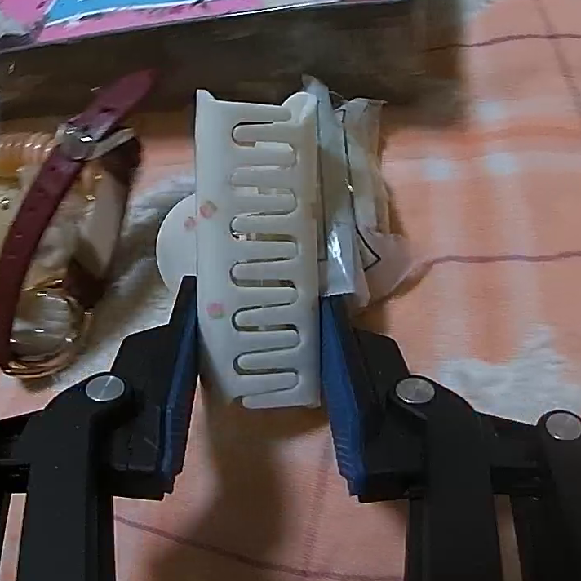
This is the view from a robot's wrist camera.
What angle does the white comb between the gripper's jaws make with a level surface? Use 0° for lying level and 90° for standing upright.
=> 25 degrees
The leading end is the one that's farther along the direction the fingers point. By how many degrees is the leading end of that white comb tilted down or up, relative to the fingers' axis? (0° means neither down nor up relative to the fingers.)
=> up by 63 degrees
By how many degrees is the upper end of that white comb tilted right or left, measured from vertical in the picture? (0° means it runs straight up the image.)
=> 0 degrees
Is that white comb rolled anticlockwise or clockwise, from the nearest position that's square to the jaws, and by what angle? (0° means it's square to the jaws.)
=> anticlockwise by 1 degree
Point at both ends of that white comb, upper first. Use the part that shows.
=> (256, 87) and (258, 408)
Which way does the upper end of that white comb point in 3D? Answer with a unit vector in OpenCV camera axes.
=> (-0.01, -1.00, -0.03)
